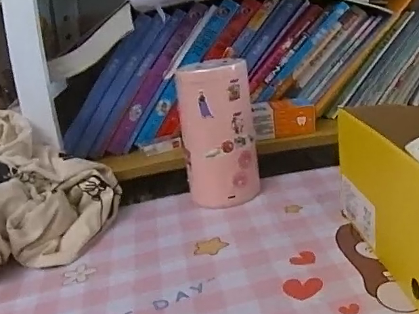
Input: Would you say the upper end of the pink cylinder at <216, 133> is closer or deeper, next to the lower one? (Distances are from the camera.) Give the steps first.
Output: Ends: upper <210, 60>; lower <225, 207>
Axis, lower to upper (right, down, forward): [-0.12, -0.95, -0.29]
Result: closer
